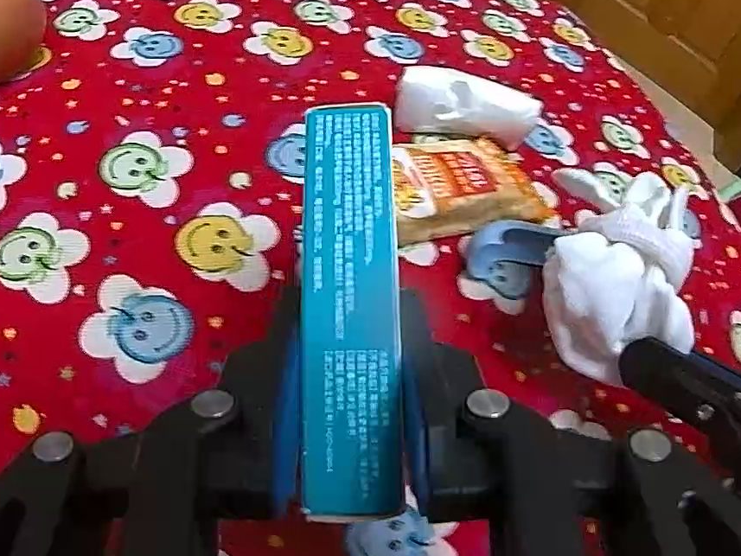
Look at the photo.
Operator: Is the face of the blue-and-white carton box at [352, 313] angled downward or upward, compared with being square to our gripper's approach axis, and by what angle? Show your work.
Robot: Normal (right, down, forward): [-0.04, -0.24, -0.97]
Fingers: [-0.03, -0.46, 0.89]
Result: 42 degrees up
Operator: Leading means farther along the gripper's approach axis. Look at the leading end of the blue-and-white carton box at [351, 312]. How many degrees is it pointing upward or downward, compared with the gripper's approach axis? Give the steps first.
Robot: Ends: upper [350, 103]; lower [352, 520]
Axis, lower to upper (right, down, forward): [-0.01, -0.97, 0.24]
Fingers: [-0.03, -0.46, 0.89]
Result: 48 degrees up
